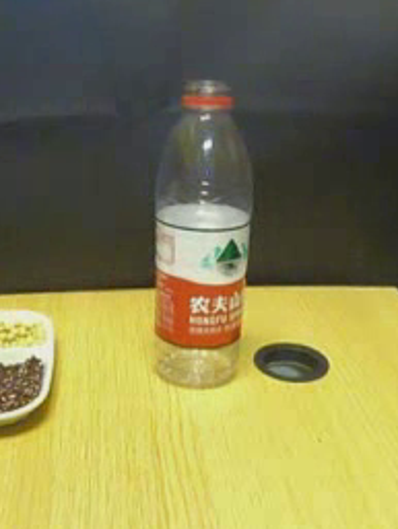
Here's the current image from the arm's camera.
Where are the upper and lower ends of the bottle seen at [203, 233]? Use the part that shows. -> [208, 81] and [192, 386]
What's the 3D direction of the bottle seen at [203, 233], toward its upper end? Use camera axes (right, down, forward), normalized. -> [0.06, -0.98, -0.18]
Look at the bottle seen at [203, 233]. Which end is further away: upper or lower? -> Lower
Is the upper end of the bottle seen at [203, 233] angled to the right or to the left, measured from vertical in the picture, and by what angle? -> Right by 3 degrees
